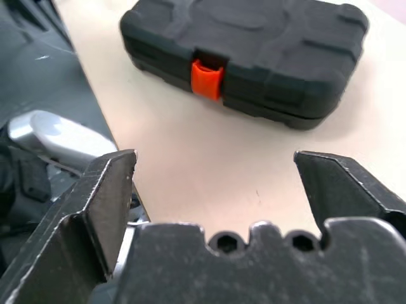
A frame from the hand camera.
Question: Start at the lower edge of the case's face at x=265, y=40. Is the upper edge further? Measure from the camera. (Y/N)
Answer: Y

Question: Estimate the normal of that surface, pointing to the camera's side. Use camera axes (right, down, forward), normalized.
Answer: x=-0.03, y=-0.46, z=-0.89

